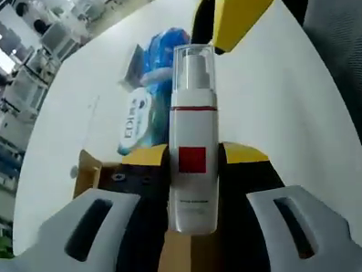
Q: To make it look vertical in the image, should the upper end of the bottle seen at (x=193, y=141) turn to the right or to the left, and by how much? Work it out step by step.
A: Ends: upper (x=194, y=45); lower (x=191, y=235)
Result: turn it 1° left
